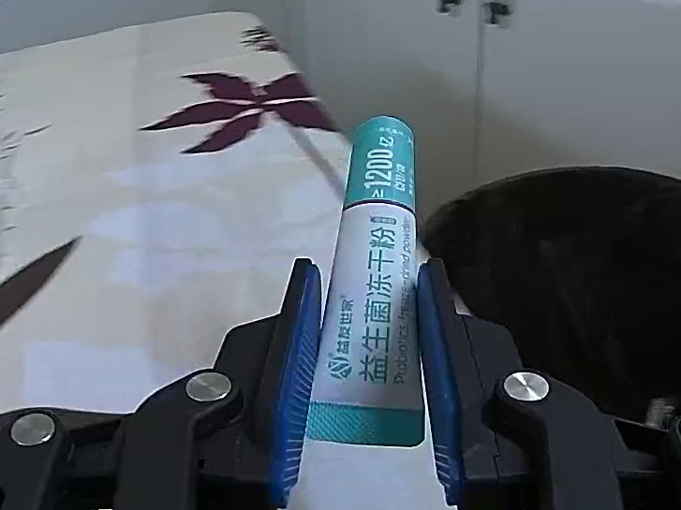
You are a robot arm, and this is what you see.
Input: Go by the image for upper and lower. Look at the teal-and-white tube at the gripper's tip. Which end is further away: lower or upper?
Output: upper
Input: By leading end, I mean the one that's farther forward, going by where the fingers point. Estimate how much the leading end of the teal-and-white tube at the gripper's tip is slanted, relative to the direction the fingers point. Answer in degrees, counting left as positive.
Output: -4
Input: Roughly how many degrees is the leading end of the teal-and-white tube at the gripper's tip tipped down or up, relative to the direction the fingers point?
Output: 28° up
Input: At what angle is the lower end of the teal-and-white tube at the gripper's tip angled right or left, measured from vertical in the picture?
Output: 5° left
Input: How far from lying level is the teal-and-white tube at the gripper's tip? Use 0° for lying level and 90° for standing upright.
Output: 14°
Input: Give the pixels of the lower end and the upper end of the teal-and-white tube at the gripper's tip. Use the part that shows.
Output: (359,444) and (386,116)
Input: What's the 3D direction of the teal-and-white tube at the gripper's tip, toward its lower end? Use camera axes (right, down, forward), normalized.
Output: x=-0.10, y=0.81, z=-0.58
